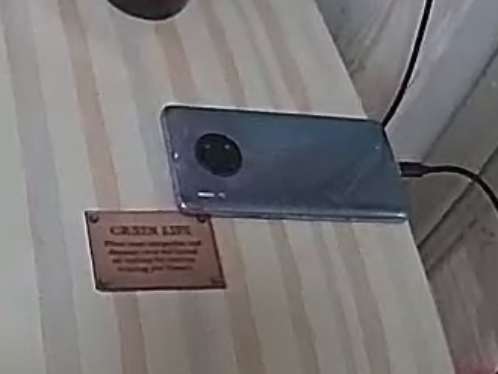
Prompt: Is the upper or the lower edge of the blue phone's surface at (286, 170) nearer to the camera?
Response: Lower.

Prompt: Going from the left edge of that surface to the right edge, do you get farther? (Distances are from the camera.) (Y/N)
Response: Y

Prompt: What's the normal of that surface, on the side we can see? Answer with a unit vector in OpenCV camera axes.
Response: [0.36, -0.56, -0.74]

